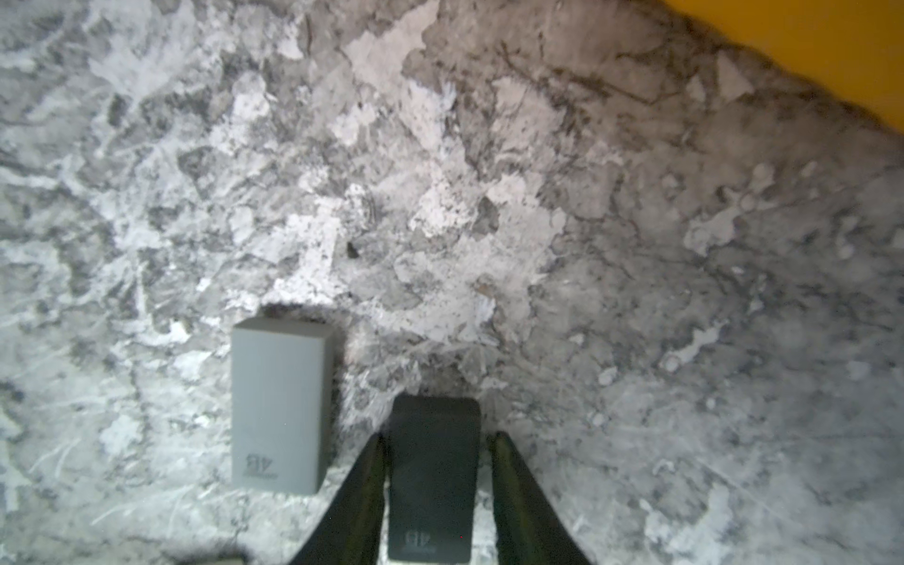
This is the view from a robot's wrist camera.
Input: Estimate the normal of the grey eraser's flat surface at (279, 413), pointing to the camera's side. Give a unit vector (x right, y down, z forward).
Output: x=0.05, y=0.17, z=-0.98
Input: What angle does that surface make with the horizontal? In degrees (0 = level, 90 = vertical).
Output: 1 deg
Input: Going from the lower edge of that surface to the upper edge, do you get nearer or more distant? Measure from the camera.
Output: nearer
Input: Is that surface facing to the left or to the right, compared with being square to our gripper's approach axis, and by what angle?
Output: 1 deg right
